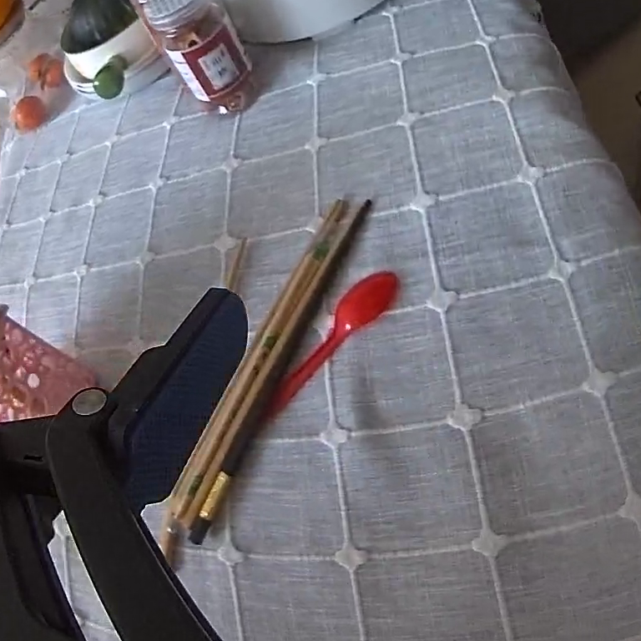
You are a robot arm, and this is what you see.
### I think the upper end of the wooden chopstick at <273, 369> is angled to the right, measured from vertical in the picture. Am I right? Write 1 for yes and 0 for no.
1

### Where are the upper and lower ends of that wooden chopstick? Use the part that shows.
<365, 197> and <189, 540>

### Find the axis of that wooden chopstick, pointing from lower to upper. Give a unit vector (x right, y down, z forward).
x=0.45, y=-0.87, z=0.19

